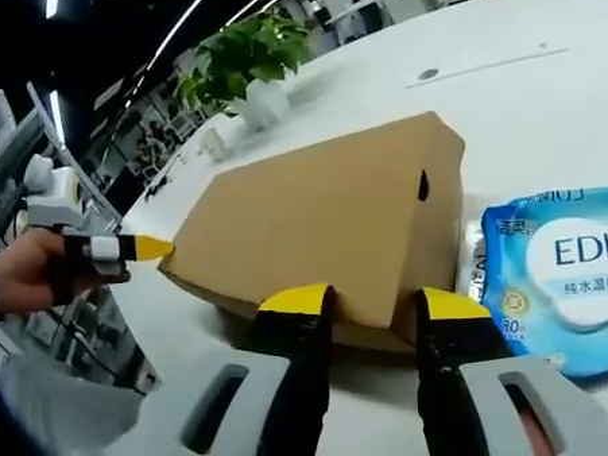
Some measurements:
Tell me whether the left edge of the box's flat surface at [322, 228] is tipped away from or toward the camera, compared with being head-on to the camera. Away from the camera.
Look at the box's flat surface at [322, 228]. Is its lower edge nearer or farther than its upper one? Nearer.
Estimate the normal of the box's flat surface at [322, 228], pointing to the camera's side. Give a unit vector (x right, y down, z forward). x=-0.60, y=-0.54, z=-0.59
